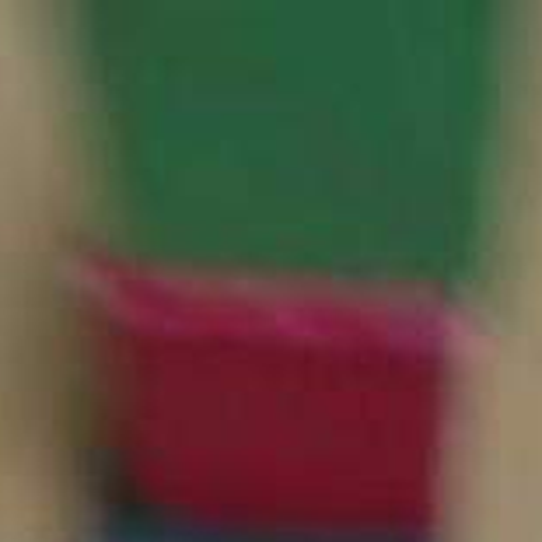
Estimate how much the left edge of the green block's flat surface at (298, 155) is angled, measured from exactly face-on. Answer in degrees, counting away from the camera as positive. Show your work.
Normal (right, down, forward): (-0.09, 0.70, -0.71)
Result: 6

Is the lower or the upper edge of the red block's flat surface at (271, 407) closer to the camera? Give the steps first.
Normal (right, down, forward): (-0.11, 0.69, -0.72)
Result: the upper edge

